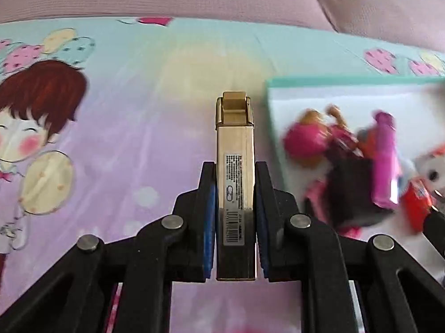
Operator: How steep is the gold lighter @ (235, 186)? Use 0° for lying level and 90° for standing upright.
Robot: 14 degrees.
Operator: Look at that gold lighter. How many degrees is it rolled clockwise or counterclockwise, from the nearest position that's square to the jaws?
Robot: 2 degrees counterclockwise.
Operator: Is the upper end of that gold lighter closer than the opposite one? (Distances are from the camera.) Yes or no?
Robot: No.
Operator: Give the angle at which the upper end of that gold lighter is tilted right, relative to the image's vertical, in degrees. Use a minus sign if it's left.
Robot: -2
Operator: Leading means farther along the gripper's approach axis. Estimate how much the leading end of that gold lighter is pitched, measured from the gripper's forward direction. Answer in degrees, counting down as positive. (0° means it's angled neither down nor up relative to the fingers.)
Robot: -48
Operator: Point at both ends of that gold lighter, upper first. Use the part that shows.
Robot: (231, 91) and (238, 280)
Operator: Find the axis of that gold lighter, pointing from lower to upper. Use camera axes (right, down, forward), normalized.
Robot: x=-0.02, y=-0.98, z=0.22
